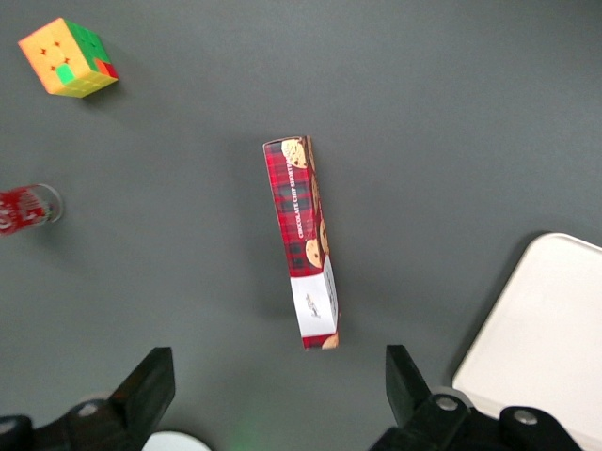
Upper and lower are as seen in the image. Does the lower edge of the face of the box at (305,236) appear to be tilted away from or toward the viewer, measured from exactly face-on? Away
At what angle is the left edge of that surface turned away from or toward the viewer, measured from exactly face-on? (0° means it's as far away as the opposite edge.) 2 deg away
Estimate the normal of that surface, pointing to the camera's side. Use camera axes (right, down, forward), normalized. x=-0.05, y=0.23, z=-0.97
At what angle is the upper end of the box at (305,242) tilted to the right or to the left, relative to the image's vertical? 8 deg left
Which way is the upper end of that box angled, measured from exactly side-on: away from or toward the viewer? Toward
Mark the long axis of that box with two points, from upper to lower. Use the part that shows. (290,137) and (321,349)
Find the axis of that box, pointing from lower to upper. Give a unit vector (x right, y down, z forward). x=-0.14, y=-0.97, z=-0.21
